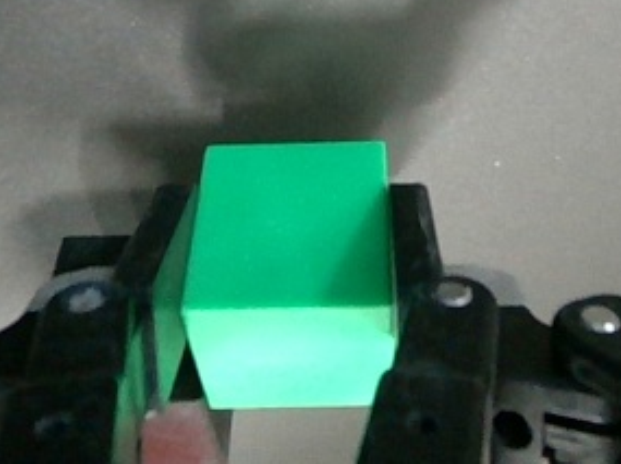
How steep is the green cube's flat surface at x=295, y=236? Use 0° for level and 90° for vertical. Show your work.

Normal (right, down, forward): [-0.02, -0.57, -0.82]
Up: [-0.03, 0.83, -0.55]
Result: 89 deg.

